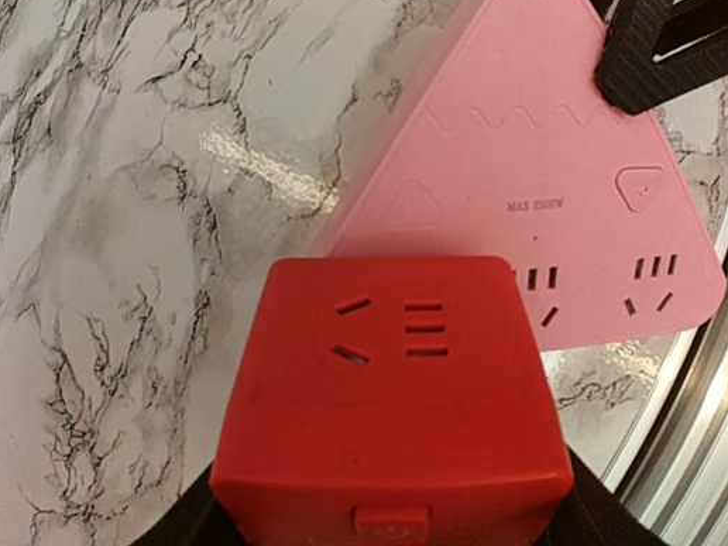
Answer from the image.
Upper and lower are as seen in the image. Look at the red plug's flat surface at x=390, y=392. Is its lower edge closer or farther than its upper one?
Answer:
closer
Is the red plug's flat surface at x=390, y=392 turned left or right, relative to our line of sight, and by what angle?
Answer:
0 degrees
